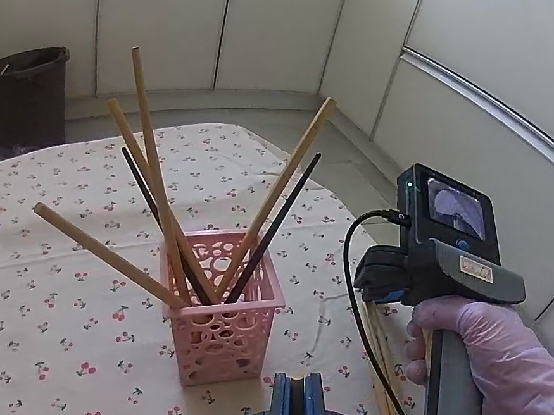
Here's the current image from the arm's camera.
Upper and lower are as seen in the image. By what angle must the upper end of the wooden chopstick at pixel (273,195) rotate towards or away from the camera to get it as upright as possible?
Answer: Turn it 33 degrees towards the camera.
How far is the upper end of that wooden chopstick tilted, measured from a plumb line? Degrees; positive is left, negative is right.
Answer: -21
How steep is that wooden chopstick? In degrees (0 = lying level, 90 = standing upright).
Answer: 53 degrees.
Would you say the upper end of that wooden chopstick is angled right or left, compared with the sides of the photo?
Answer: Right.
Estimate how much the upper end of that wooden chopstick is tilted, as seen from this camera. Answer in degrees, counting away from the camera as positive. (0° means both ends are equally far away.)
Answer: -1
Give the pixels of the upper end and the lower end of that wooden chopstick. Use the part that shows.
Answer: (332,99) and (218,295)
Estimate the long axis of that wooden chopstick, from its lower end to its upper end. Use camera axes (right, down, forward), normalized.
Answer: (0.50, -0.87, -0.04)
